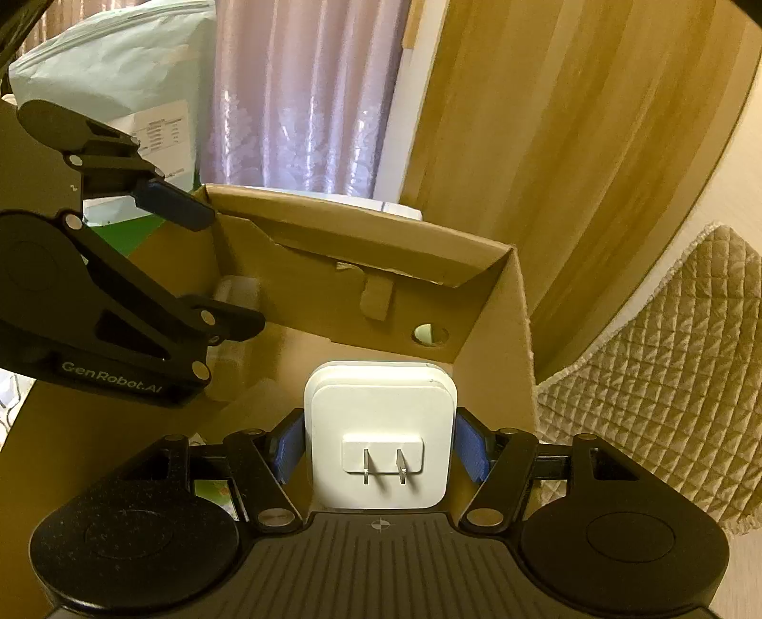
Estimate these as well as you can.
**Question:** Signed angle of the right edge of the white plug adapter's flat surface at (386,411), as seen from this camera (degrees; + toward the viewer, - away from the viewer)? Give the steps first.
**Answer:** Normal (right, down, forward): [0.05, 0.03, -1.00]
Result: -4

